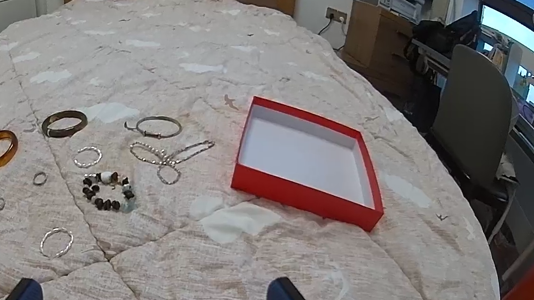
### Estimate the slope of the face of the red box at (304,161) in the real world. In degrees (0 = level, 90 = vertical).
2°

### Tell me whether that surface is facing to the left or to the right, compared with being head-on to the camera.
to the right

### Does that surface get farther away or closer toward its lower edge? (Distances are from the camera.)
closer

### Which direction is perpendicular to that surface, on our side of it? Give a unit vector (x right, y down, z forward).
(0.25, -0.79, -0.56)

